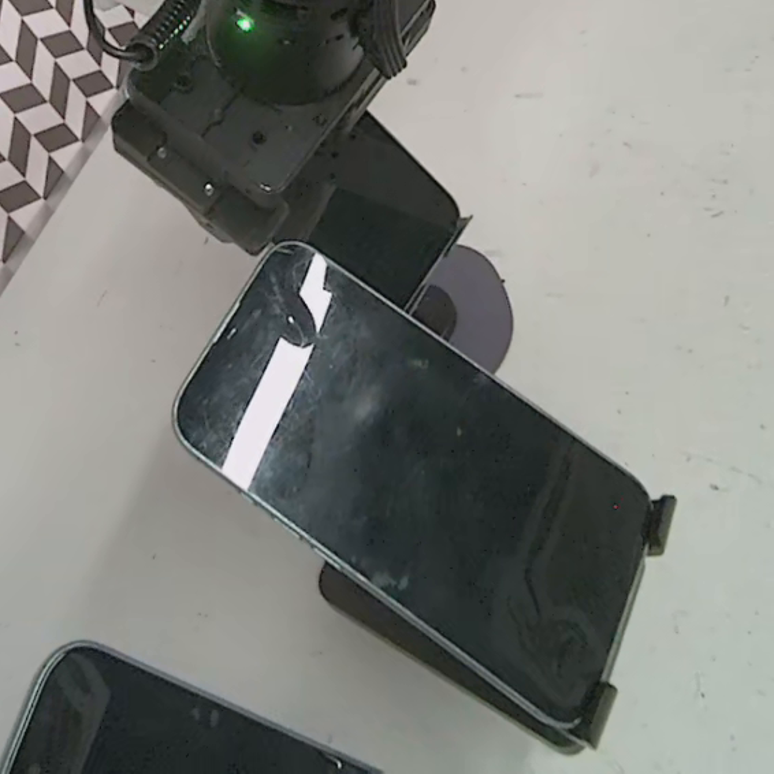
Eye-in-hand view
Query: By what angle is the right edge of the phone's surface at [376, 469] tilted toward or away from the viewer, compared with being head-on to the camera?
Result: Away by 15°
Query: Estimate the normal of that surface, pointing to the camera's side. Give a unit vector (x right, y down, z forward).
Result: [0.27, -0.14, -0.95]
